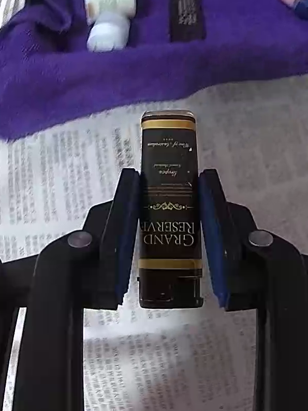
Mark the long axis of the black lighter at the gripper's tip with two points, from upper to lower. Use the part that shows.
165,110 and 173,309

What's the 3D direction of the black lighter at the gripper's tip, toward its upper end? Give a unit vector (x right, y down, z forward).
x=-0.02, y=-0.99, z=0.14

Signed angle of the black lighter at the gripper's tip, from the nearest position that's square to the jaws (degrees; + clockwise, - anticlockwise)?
-3

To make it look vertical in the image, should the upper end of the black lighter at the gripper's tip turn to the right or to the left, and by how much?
turn it 2 degrees to the right

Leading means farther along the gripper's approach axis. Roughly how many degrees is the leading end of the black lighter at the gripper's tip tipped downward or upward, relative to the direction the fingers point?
47 degrees upward

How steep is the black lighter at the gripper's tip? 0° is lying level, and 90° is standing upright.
2 degrees

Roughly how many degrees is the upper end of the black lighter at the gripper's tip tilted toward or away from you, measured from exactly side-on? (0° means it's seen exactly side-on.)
8 degrees away from me

